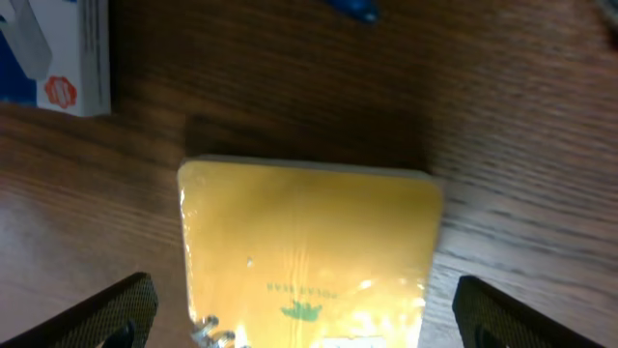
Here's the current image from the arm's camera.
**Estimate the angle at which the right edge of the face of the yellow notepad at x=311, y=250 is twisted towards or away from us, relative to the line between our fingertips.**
5 degrees towards us

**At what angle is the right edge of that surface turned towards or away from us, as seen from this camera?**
5 degrees towards us

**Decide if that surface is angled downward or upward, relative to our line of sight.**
downward

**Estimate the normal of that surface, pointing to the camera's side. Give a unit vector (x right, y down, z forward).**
(-0.09, 0.29, -0.95)

